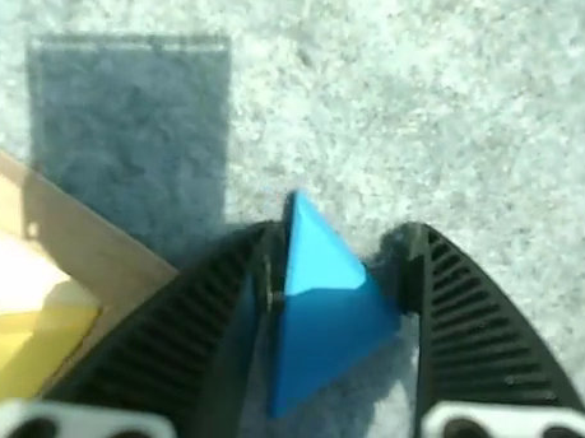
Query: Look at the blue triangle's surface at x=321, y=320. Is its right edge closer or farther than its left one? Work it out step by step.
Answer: Normal (right, down, forward): x=0.12, y=0.27, z=-0.96
Result: Farther
